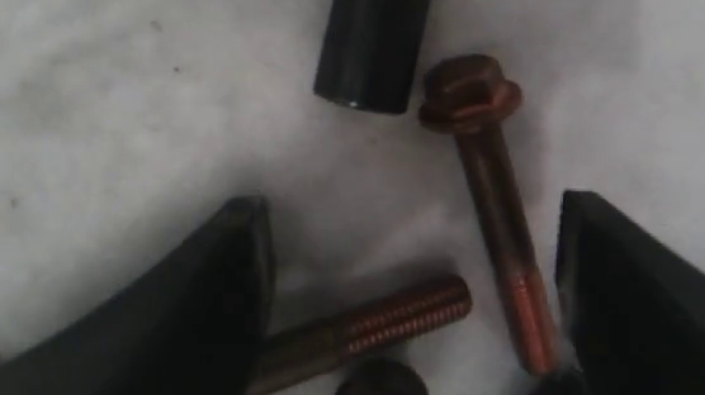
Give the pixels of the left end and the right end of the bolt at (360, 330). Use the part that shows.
(243, 374) and (468, 289)
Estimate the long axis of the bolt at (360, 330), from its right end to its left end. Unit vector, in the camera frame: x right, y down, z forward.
x=-0.94, y=0.27, z=-0.21
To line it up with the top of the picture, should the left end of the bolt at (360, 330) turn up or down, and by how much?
Turn it up by 21 degrees.
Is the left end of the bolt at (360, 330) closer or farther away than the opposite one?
Closer.
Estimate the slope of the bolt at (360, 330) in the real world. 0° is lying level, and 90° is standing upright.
2 degrees.
